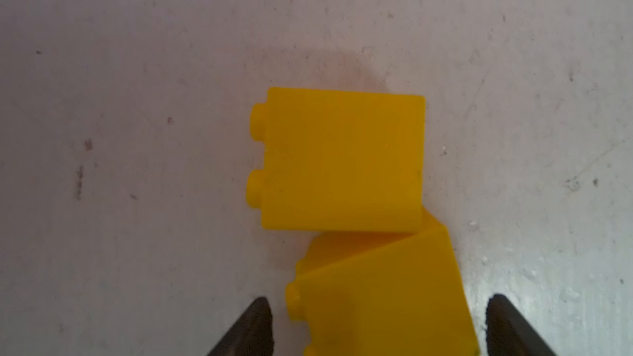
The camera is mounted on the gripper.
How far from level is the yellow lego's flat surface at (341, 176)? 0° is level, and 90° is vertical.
2°
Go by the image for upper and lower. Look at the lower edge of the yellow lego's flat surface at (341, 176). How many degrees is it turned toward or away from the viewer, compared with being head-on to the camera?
Away by 4°
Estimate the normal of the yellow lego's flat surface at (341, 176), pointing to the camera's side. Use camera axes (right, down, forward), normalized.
(-0.12, 0.08, -0.99)
